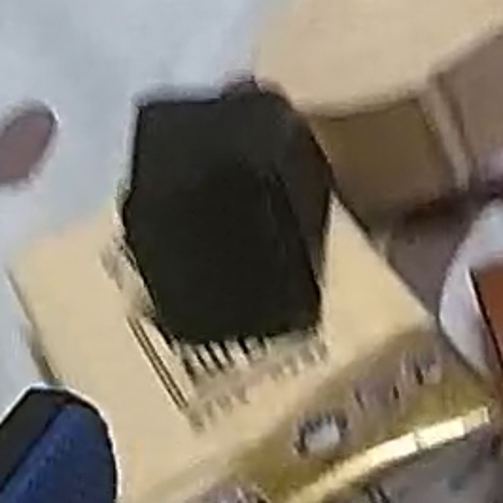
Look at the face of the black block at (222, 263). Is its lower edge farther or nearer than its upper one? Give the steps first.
Normal (right, down, forward): [-0.17, 0.34, -0.93]
Result: farther
